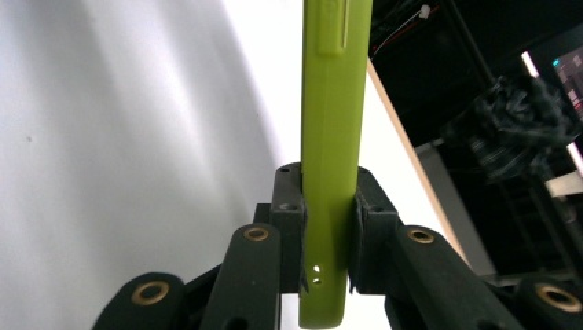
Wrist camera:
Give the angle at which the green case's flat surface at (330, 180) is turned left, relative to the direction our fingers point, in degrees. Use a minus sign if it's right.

2

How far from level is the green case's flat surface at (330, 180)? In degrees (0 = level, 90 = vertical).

61 deg.

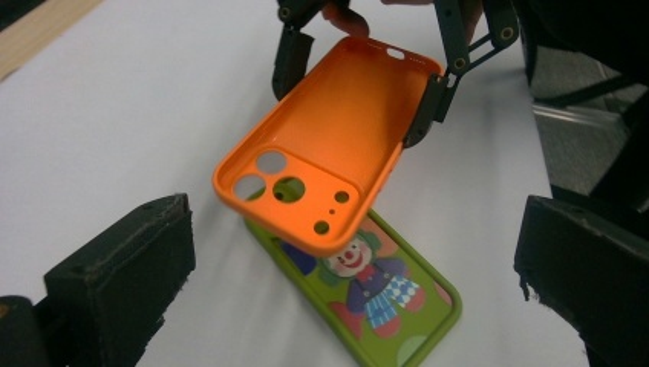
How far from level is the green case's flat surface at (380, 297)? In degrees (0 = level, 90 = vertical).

0 deg.

